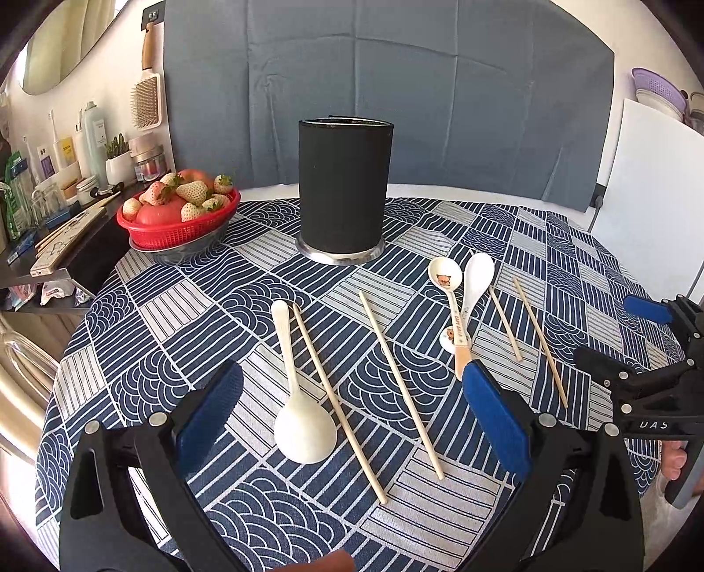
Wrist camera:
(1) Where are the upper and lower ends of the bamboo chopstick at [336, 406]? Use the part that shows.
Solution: [292, 303] and [386, 503]
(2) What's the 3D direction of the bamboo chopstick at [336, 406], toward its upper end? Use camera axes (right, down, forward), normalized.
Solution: (-0.40, -0.60, 0.69)
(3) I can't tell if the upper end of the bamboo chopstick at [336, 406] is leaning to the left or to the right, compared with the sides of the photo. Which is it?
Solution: to the left
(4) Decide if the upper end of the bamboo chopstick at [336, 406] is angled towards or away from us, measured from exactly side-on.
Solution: away from us
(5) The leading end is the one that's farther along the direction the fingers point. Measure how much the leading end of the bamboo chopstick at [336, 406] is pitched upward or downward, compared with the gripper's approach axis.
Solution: upward by 25°
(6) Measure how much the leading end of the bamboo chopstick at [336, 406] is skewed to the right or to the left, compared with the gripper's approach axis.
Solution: to the left by 26°
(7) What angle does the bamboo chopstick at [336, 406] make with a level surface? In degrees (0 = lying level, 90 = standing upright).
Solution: 0°
